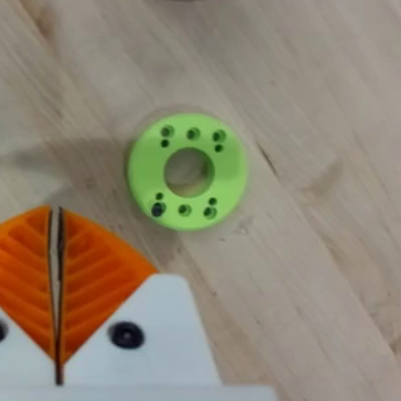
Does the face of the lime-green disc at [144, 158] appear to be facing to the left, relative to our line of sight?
No.
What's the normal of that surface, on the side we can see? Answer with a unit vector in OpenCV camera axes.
(0.26, 0.11, -0.96)
